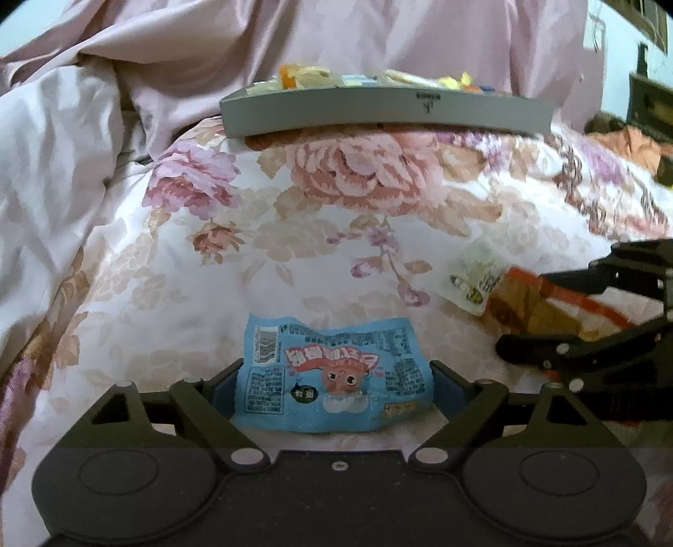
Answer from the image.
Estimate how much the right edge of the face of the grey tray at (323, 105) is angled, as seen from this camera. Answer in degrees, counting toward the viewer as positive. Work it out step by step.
Normal (right, down, forward): x=0.13, y=0.73, z=-0.67
Result: -6

